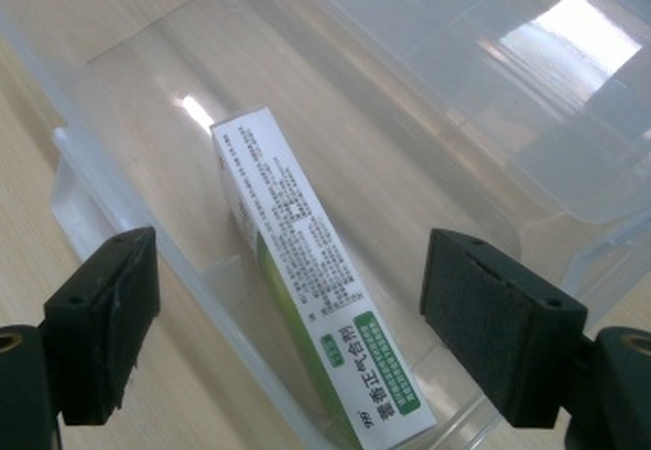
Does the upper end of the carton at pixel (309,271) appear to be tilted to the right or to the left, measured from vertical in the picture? to the left
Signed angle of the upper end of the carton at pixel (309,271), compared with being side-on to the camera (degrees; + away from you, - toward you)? 10
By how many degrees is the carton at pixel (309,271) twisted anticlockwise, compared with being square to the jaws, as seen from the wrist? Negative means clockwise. 29
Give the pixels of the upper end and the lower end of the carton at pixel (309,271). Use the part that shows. (232,115) and (397,449)
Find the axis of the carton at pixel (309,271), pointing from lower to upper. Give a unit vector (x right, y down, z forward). x=-0.45, y=-0.87, z=0.23
